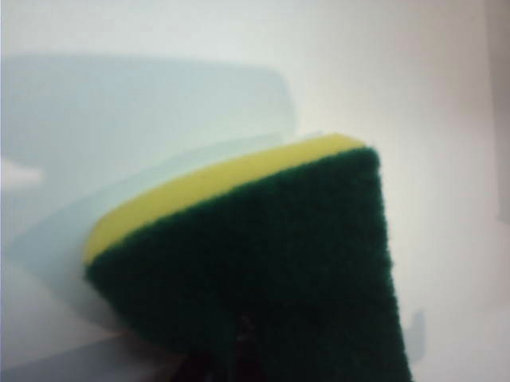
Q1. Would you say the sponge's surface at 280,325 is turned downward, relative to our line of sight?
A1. Yep

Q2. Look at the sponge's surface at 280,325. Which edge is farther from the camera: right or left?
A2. Right

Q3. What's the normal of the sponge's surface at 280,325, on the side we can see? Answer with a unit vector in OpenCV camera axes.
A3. (0.40, 0.10, -0.91)

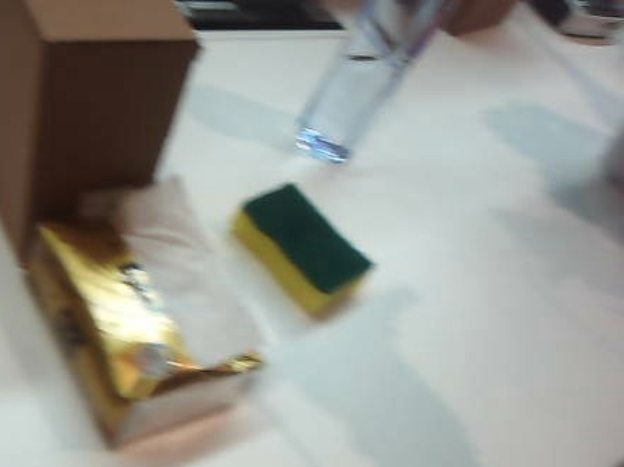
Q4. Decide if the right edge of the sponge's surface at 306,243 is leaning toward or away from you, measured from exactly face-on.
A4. Away

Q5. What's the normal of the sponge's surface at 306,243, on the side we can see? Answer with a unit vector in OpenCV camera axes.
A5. (0.47, -0.64, -0.60)

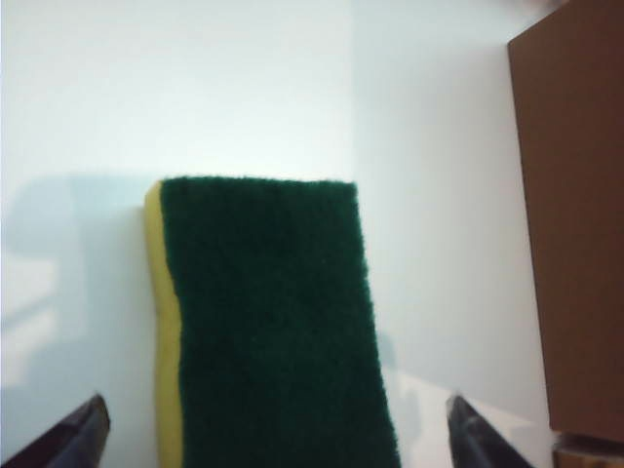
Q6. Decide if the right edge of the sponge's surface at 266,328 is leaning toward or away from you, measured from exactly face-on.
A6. Away

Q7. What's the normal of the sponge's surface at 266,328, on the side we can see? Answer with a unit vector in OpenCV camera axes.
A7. (0.51, -0.20, -0.83)

